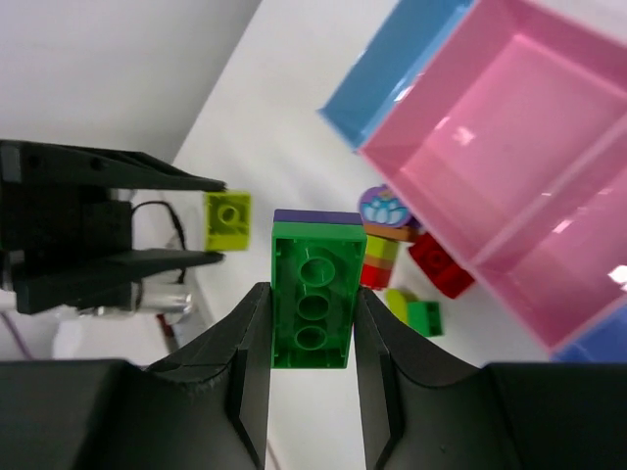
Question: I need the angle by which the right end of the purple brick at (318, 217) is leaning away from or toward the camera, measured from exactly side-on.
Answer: 3 degrees away

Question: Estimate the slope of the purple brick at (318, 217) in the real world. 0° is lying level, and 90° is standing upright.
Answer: 45 degrees

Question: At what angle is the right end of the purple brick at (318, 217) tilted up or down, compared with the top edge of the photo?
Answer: 2 degrees down

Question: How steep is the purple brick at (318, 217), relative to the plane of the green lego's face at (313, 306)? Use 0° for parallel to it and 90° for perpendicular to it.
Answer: 1 degree

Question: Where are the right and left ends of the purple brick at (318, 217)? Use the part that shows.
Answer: (362, 219) and (273, 215)

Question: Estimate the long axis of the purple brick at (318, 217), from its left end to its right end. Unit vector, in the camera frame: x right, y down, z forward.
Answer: [1.00, 0.04, 0.04]

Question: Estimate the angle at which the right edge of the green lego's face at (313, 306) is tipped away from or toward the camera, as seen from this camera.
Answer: 3 degrees away

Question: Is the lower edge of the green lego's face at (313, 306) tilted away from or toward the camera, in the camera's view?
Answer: away

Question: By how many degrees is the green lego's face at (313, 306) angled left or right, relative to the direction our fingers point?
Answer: 3 degrees right

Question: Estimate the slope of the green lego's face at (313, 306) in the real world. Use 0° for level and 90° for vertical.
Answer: 55 degrees

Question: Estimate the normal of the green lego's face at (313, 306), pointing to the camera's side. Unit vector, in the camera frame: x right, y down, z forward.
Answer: [0.04, 0.39, -0.92]

